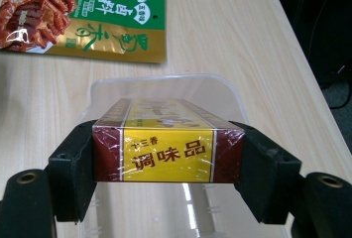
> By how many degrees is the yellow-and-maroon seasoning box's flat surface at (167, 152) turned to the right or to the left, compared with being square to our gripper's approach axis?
1° to the right.
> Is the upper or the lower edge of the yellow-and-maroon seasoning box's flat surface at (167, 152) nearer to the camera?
The upper edge.
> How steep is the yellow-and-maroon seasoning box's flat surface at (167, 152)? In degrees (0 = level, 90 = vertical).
34°.
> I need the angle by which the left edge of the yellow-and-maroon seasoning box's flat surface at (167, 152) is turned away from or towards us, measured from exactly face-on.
8° towards us.
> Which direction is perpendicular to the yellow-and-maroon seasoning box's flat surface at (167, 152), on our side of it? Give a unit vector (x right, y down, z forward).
x=0.17, y=0.20, z=-0.96
